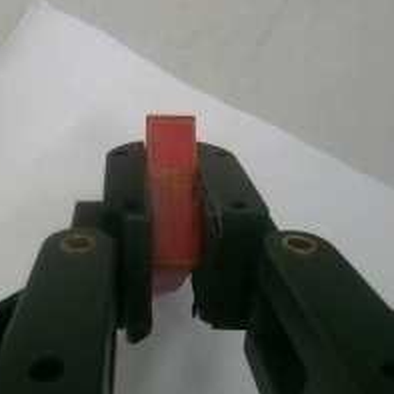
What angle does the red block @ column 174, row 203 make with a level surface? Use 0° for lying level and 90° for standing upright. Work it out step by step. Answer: Ends: upper column 170, row 114; lower column 177, row 290
Axis, lower to upper (right, down, forward): [-0.05, -0.97, 0.25]
Up: [0.23, -0.33, -0.91]
Result: 4 degrees
